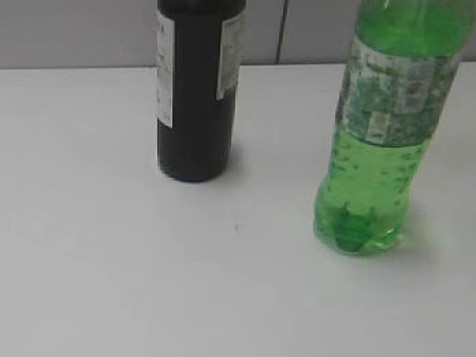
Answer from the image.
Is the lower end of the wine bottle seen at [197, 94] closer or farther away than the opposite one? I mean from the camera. Farther away.
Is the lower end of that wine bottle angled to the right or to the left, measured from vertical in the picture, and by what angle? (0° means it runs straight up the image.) Left by 3°.
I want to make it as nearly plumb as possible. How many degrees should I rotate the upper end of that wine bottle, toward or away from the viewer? 0°.
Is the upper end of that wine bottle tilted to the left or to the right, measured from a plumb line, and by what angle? Left by 3°.
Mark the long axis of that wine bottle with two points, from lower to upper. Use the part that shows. [192, 181] and [203, 0]
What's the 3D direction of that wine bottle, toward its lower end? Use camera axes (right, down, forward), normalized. x=-0.08, y=0.80, z=0.59
